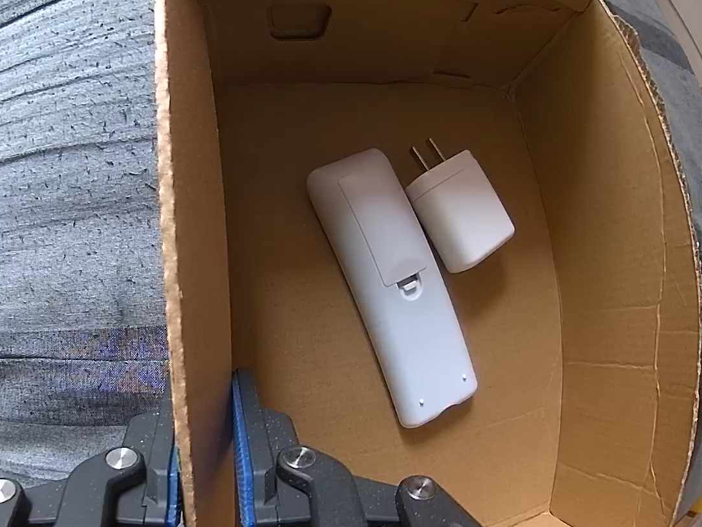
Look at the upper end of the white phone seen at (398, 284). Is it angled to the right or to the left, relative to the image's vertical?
Left.
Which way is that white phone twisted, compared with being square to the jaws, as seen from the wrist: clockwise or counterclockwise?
CCW.
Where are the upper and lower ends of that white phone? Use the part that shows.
(336, 158) and (446, 415)
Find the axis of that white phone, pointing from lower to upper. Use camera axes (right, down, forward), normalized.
x=-0.42, y=-0.91, z=0.01
